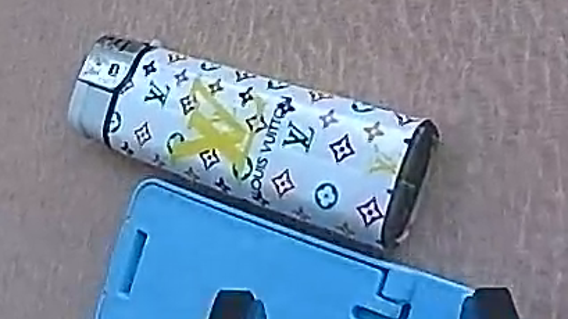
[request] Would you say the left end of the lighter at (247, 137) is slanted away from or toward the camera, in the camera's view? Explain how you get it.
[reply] Ends: left (78, 74); right (417, 198)
Axis, right to left (right, down, forward): [-0.77, -0.29, 0.57]
Result: Away.
